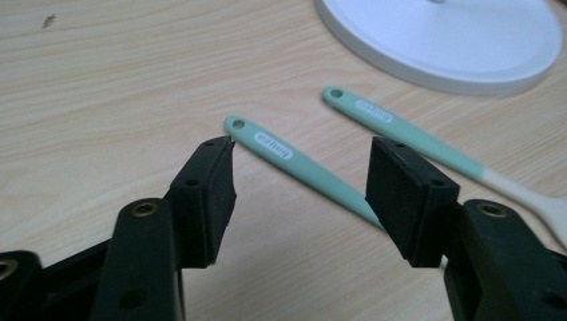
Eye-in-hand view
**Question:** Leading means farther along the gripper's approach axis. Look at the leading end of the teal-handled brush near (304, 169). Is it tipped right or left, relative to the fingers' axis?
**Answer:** left

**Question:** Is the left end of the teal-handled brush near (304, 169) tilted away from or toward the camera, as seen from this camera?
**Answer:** away

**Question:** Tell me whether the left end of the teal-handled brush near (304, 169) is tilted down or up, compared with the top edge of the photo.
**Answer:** up

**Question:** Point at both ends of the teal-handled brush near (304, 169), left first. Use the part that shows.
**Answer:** (225, 120) and (386, 220)

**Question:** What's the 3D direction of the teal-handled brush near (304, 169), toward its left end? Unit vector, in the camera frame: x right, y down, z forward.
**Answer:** [-0.83, -0.52, 0.20]

